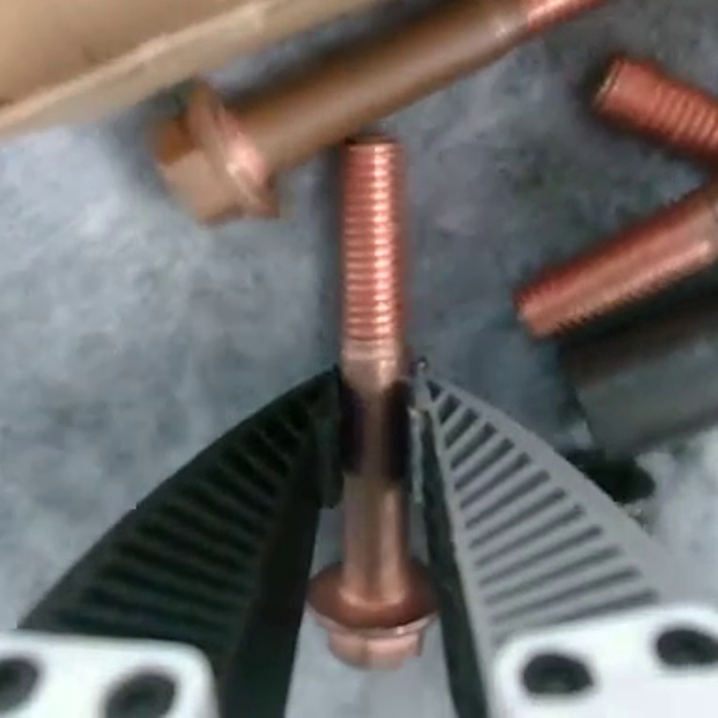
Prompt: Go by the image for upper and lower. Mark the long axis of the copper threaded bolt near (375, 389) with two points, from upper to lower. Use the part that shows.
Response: (373, 137) and (376, 667)

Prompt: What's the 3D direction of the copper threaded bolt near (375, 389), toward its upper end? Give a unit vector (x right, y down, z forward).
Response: x=-0.01, y=-0.97, z=-0.23

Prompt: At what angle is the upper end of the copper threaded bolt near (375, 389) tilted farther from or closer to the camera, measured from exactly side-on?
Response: 17° closer to the camera

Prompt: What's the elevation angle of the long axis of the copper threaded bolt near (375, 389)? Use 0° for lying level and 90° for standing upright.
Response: 7°

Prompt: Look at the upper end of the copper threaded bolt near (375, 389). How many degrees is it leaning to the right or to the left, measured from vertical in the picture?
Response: 0°

